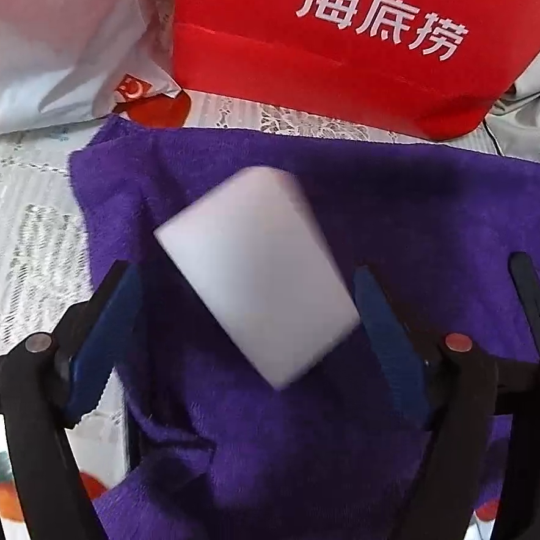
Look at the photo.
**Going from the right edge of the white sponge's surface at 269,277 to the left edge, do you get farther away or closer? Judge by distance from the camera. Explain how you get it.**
Normal (right, down, forward): x=0.19, y=0.12, z=-0.97
Result: closer

